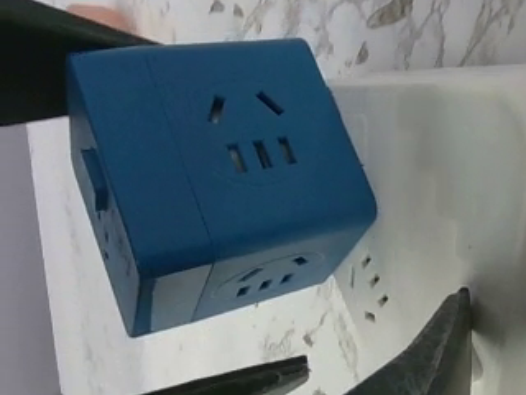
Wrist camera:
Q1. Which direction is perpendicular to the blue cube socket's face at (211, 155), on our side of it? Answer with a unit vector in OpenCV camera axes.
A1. (0.19, -0.43, -0.88)

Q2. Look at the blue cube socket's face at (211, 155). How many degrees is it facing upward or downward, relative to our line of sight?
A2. Upward by 29 degrees.

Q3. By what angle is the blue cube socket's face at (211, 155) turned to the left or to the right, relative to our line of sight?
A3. To the right by 9 degrees.

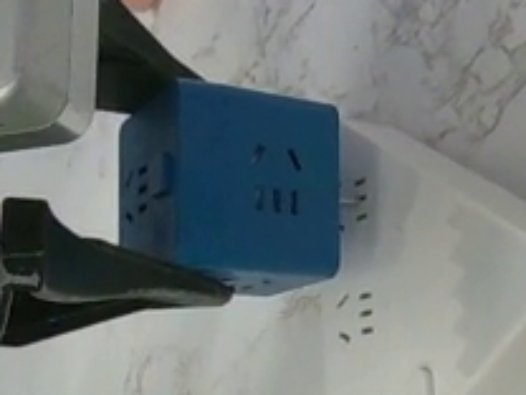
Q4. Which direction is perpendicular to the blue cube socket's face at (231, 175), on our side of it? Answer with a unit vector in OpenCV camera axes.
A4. (0.44, -0.19, -0.88)

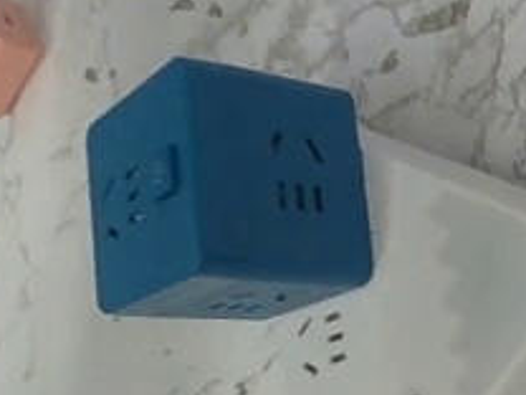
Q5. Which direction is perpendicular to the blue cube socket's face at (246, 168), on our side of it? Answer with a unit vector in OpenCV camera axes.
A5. (0.55, -0.27, -0.79)

